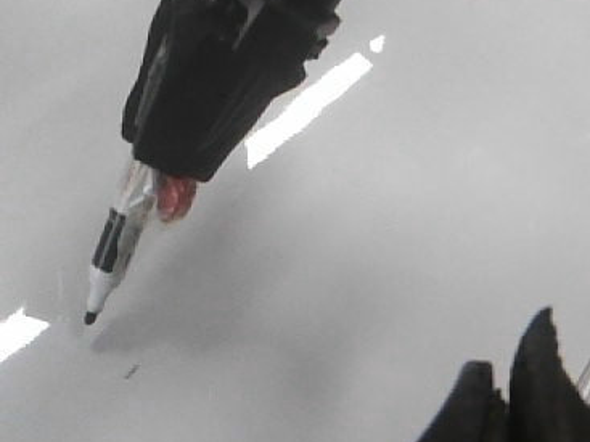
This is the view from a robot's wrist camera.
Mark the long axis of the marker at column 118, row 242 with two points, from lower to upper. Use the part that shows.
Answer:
column 87, row 324 and column 148, row 164
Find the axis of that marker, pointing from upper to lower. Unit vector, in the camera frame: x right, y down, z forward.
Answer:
[-0.37, 0.78, 0.50]
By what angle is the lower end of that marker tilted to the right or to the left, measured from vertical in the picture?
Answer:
To the left by 21°.
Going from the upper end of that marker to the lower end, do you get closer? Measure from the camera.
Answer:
No.
